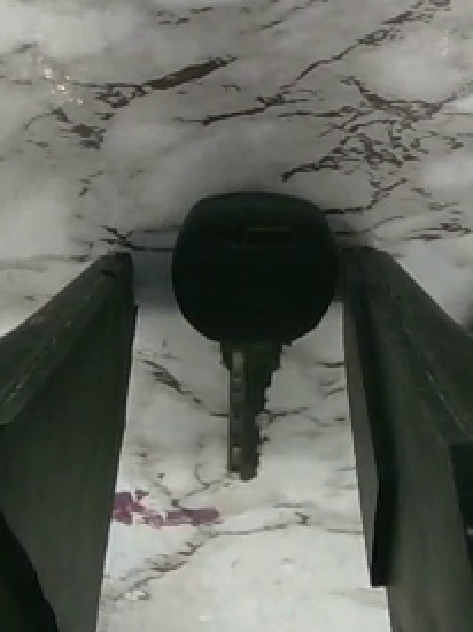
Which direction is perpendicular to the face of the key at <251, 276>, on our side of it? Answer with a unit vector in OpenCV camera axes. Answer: x=-0.03, y=0.50, z=-0.86
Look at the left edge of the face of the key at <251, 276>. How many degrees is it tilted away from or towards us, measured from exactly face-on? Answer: 1 degree away
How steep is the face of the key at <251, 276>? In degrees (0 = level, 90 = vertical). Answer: 7 degrees
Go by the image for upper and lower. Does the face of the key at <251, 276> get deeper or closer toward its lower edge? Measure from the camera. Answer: deeper
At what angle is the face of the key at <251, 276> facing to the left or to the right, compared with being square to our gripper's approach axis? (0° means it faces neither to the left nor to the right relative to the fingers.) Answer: 1 degree right
